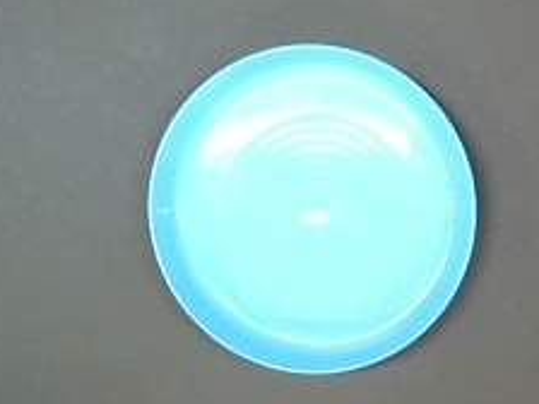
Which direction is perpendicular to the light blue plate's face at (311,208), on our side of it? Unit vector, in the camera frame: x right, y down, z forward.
(-0.27, 0.03, -0.96)
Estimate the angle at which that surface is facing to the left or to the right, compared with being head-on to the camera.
13° left
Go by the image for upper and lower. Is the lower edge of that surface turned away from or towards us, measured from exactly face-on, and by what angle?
2° away
